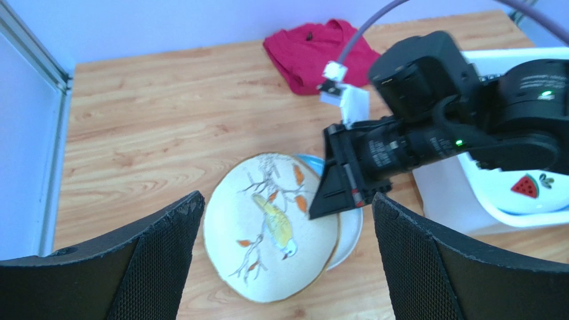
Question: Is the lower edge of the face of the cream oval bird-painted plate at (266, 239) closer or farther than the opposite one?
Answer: Closer

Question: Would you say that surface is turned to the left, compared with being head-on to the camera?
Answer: Yes

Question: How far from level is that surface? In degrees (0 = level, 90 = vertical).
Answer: 14°

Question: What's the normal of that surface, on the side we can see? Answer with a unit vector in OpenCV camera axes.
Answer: [-0.20, -0.41, -0.89]

